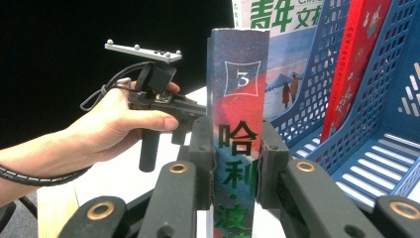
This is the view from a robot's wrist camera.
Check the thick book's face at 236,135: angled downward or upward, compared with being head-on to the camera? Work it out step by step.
Normal (right, down, forward): x=-0.01, y=0.27, z=-0.96
Result: down

